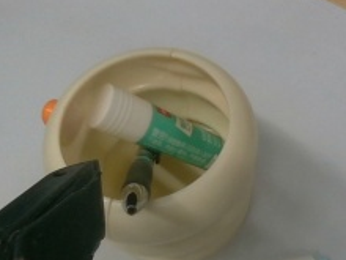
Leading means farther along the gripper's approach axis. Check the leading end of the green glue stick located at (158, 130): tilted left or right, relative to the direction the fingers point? Right.
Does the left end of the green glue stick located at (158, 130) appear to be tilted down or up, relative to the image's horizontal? Up.
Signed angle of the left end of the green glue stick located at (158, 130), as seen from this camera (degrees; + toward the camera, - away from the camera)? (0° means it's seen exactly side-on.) 29
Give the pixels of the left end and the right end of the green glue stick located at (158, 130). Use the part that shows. (94, 103) and (218, 156)
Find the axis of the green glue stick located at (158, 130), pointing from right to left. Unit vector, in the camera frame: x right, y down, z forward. x=-0.80, y=-0.35, z=-0.49
